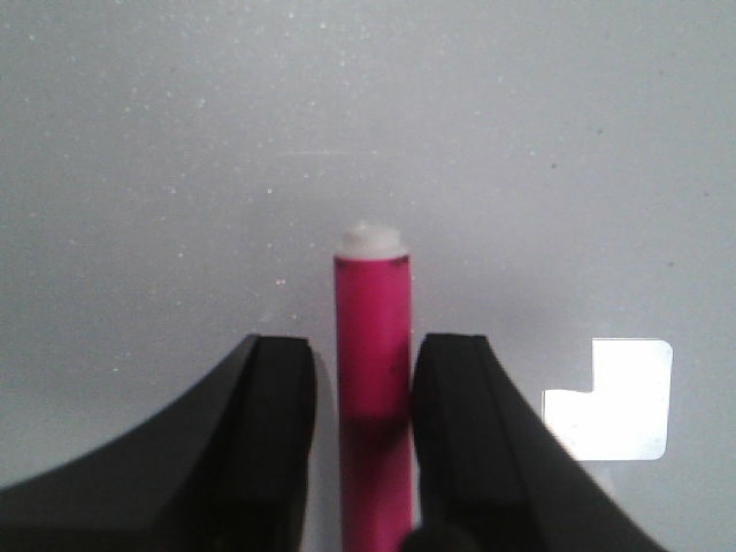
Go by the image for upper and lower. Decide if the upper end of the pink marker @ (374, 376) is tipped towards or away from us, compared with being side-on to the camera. towards
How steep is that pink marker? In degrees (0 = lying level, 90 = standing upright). 3°
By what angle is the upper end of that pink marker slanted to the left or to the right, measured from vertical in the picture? 1° left
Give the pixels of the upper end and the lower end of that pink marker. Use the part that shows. (370, 223) and (378, 551)
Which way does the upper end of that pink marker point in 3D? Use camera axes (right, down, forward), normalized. (-0.02, -0.98, -0.21)
